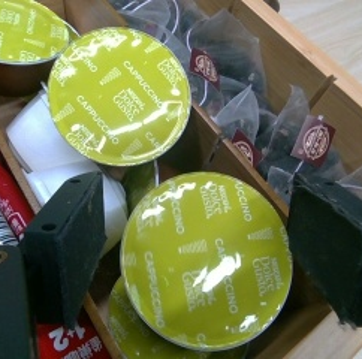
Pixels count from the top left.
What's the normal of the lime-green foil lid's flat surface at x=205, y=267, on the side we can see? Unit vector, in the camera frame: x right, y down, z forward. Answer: x=0.05, y=-0.37, z=-0.93
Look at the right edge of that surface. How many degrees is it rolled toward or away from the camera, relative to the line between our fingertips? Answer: 1 degree away
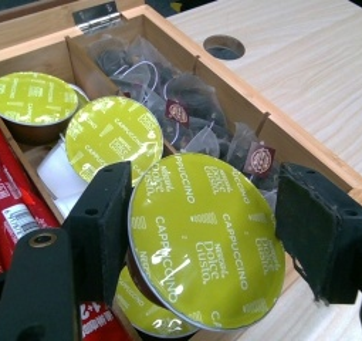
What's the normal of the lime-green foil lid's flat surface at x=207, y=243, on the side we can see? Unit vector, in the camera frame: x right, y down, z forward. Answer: x=0.24, y=-0.53, z=-0.81
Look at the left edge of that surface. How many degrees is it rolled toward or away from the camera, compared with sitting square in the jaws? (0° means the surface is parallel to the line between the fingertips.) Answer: 14 degrees toward
